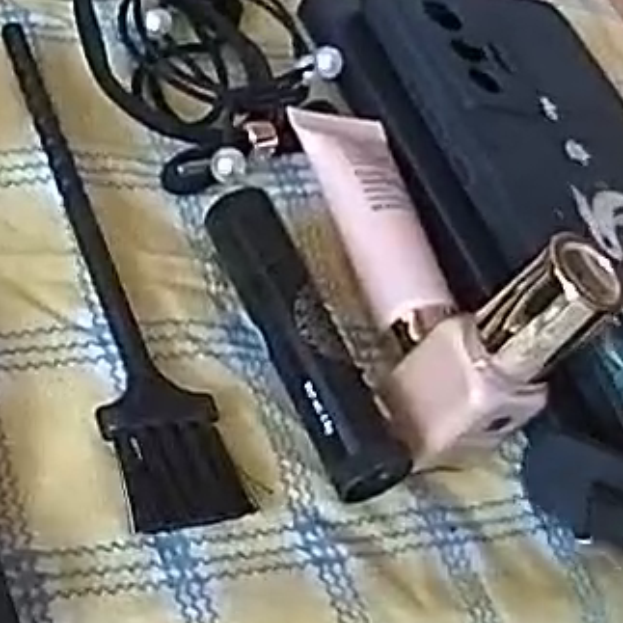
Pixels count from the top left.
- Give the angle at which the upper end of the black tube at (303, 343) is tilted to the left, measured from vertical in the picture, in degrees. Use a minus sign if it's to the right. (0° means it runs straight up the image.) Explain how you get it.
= Ends: upper (226, 191); lower (378, 494)
Result: 27
